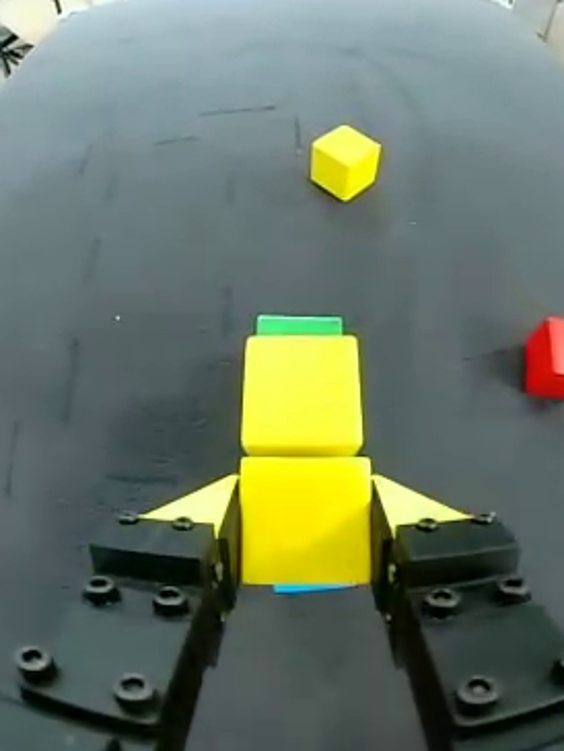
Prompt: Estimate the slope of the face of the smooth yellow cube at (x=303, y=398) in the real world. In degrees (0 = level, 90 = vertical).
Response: 2°.

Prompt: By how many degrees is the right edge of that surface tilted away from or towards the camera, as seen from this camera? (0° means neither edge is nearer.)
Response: 1° towards the camera.

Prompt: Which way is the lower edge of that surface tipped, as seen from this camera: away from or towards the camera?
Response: Towards the camera.

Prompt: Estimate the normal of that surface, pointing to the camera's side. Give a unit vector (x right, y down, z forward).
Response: x=-0.06, y=-0.35, z=-0.93

